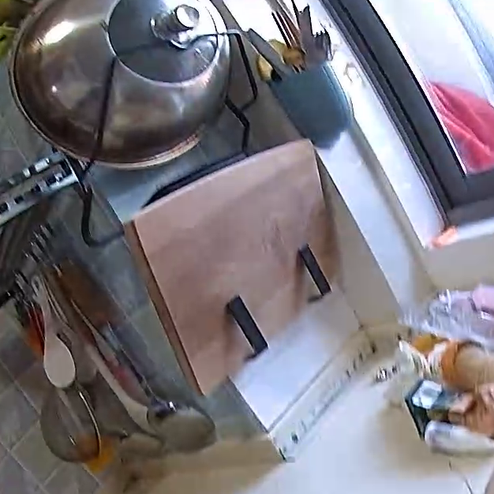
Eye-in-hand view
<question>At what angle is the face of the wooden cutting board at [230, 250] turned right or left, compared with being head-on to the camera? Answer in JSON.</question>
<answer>{"direction": "right", "degrees": 45}</answer>
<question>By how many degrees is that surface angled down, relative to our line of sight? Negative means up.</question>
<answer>-2</answer>
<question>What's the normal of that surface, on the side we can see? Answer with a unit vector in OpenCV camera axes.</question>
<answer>[0.73, -0.02, -0.69]</answer>
